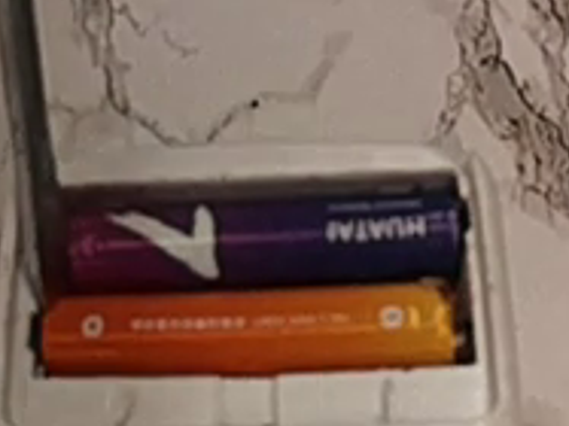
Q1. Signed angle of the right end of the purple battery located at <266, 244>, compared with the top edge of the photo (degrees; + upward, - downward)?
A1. 2

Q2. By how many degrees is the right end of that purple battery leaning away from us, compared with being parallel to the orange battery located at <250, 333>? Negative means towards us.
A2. 0

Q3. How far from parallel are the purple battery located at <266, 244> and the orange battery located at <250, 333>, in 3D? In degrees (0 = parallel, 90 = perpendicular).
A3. 0°

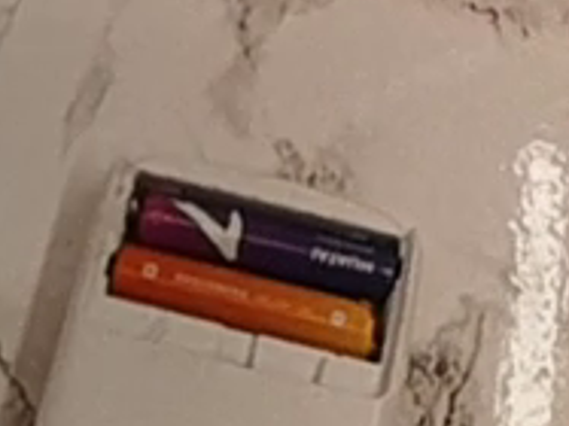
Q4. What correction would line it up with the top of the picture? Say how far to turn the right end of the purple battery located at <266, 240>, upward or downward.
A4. turn it 14° upward

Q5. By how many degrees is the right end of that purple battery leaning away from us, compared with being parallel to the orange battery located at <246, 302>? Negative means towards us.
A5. -1

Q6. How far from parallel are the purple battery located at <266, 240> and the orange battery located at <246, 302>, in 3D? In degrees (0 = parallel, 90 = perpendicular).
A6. 1°

